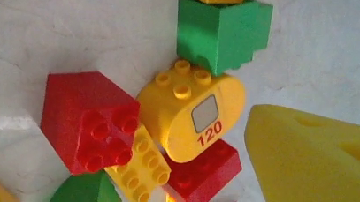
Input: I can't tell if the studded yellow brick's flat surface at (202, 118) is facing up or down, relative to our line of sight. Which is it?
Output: Down.
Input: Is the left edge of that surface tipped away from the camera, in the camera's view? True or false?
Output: False.
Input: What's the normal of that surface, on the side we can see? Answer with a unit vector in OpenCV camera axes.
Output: x=0.66, y=0.42, z=-0.63
